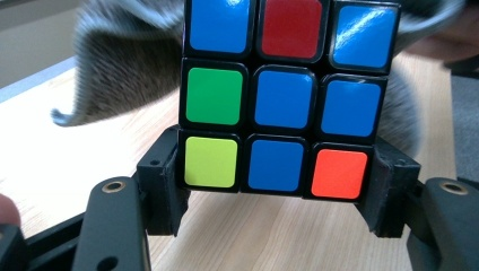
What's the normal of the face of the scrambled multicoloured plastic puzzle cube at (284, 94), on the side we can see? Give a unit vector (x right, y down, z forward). x=-0.02, y=0.23, z=-0.97
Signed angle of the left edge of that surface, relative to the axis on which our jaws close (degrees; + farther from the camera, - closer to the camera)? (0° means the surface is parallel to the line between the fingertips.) 1
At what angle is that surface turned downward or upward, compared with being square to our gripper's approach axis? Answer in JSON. {"direction": "up", "degrees": 4}
